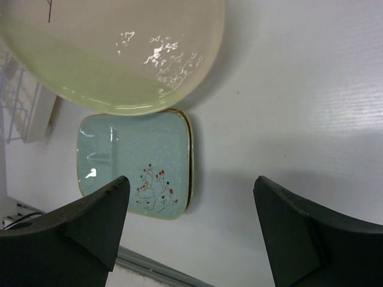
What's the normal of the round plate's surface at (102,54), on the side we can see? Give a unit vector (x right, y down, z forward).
x=-0.06, y=0.43, z=-0.90

